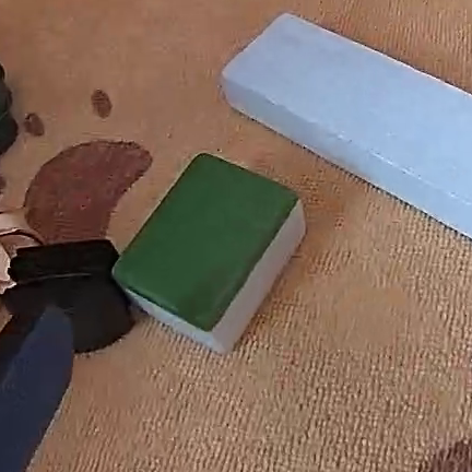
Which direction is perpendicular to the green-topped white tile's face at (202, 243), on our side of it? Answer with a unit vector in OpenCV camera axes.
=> (-0.20, -0.47, -0.86)
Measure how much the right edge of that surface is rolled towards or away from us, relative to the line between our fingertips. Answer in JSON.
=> {"direction": "towards", "degrees": 7}
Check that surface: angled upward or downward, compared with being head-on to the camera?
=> Up.
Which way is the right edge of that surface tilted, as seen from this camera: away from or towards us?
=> Towards.
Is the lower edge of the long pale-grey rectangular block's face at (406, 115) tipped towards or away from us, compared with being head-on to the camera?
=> Towards.
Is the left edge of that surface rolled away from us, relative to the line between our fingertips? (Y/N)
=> Y
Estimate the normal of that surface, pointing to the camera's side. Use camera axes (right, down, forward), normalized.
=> (-0.26, -0.46, -0.85)
